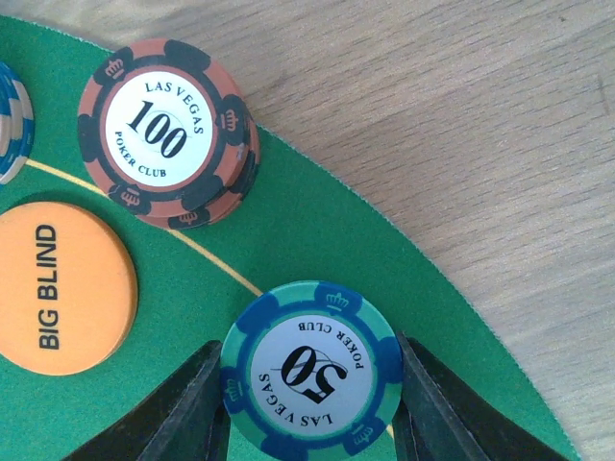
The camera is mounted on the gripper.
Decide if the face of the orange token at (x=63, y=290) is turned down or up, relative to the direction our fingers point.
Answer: Up.
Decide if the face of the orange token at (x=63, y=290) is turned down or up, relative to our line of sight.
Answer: Down.
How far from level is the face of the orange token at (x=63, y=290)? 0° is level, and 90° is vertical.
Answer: 1°.
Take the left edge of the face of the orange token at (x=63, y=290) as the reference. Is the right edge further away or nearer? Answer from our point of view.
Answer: Nearer.
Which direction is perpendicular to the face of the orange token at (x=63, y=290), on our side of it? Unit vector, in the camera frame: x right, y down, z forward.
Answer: x=-0.11, y=0.09, z=-0.99
